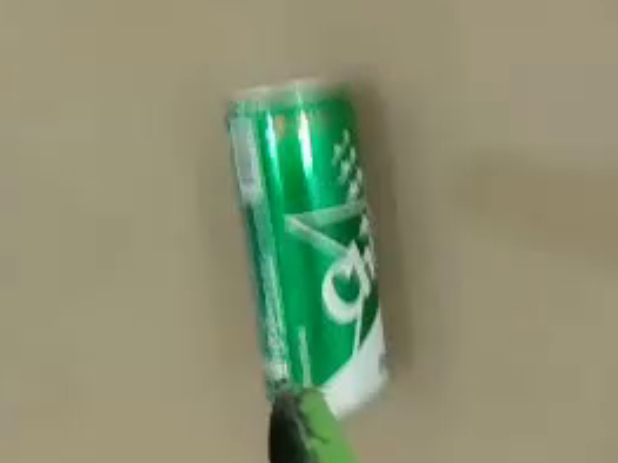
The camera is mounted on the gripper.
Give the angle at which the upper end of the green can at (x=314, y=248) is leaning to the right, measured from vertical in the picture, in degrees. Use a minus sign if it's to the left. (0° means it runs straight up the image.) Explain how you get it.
Ends: upper (x=286, y=82); lower (x=336, y=415)
Result: -8
